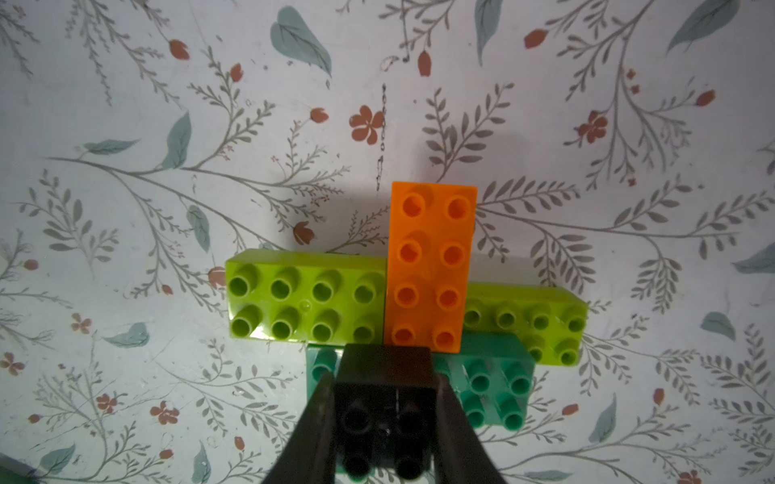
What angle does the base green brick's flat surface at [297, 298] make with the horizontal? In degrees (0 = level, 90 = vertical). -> 5 degrees.
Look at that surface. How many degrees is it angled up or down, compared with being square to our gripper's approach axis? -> Up by 20 degrees.
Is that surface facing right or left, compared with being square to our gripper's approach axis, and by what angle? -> 0 degrees.
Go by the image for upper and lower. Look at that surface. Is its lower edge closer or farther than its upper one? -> Farther.
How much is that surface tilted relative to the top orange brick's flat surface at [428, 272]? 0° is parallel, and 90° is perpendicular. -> 3 degrees.
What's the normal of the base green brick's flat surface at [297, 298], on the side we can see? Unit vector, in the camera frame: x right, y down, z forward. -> [0.00, 0.14, -0.99]
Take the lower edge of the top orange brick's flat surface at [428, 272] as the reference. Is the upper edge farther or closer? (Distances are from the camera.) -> Closer.
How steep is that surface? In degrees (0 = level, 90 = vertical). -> 3 degrees.
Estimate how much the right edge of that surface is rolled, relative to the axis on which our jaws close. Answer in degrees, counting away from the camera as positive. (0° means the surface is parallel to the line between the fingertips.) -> 1
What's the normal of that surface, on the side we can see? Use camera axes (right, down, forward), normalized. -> [0.02, 0.18, -0.98]
